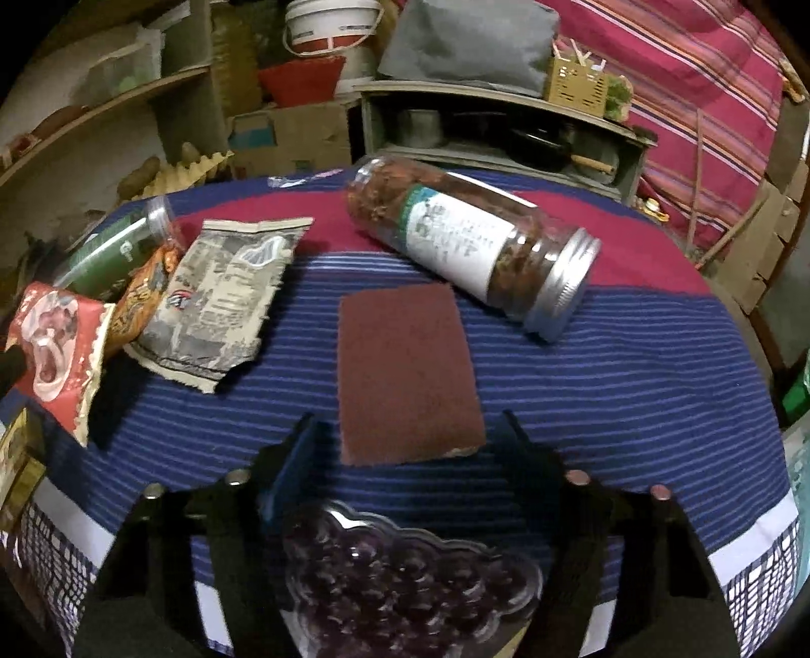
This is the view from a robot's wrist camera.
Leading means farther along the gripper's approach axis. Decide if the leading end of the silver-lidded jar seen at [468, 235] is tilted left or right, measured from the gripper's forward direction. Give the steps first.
Ends: left [350, 182]; right [580, 300]
Axis, right to left (right, down, forward): (-0.69, -0.54, 0.47)
Fingers: (0.00, -0.25, 0.97)
Result: left

